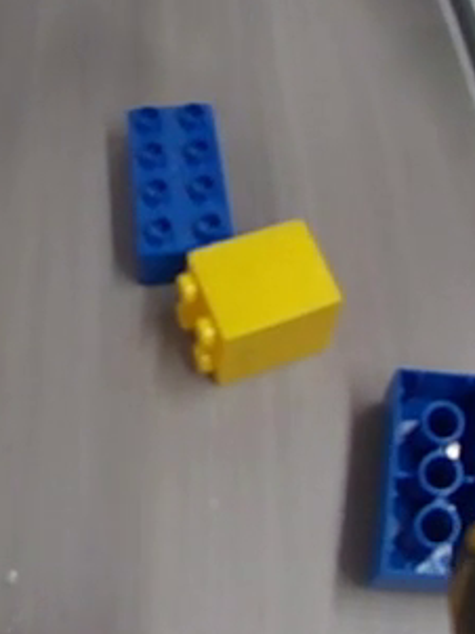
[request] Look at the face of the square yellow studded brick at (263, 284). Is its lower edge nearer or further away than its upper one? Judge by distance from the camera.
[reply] nearer
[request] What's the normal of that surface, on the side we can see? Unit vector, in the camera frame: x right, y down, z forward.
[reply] [0.07, -0.44, -0.89]
